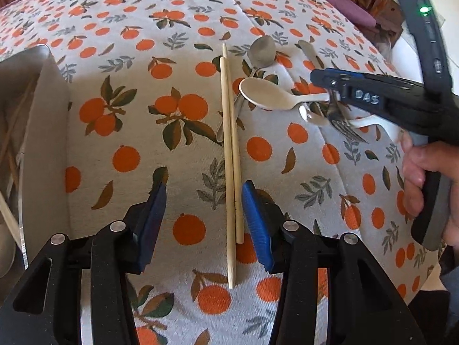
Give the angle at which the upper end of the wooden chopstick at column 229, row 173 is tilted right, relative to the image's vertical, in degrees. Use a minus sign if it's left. -2
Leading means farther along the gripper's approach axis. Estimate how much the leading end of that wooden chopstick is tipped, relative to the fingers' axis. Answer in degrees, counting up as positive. 45
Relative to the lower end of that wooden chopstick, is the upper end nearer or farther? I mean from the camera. Farther
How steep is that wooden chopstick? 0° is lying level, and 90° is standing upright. 1 deg
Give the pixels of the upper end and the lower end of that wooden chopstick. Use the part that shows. column 222, row 56 and column 230, row 288
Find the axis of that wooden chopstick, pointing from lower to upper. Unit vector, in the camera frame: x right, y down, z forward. (-0.04, -0.94, 0.33)
